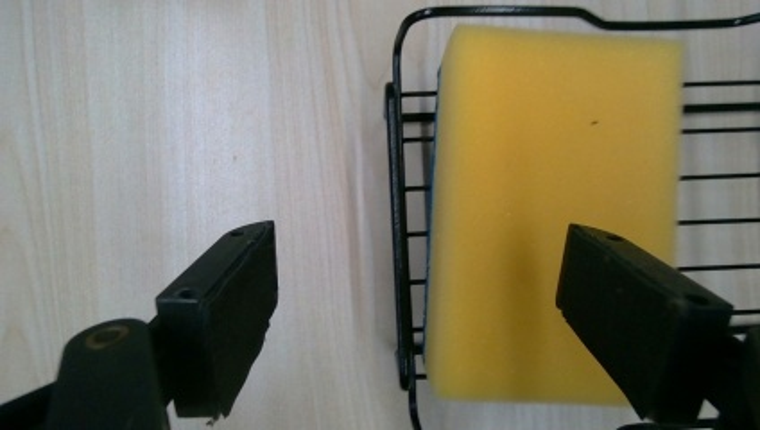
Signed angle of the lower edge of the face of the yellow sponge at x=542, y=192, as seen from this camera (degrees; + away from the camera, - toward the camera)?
-3
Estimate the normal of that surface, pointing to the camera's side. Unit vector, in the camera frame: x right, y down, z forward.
(0.04, 0.00, -1.00)
